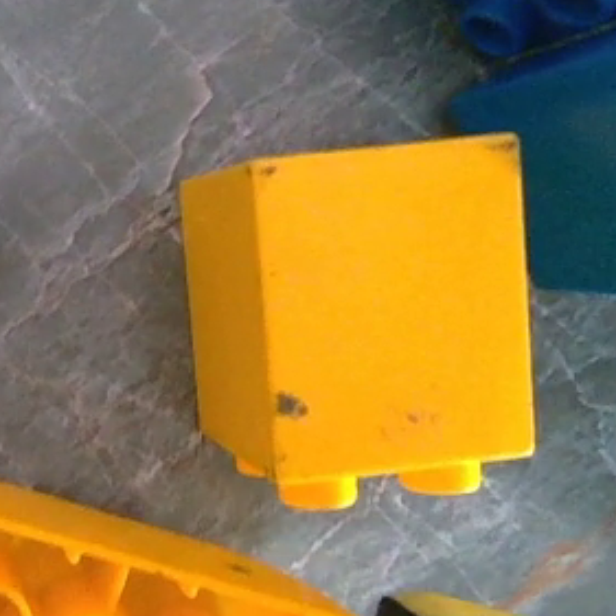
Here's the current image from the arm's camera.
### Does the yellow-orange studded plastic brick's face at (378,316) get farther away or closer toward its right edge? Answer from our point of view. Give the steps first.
Normal (right, down, forward): x=0.39, y=0.06, z=-0.92
Result: Farther away

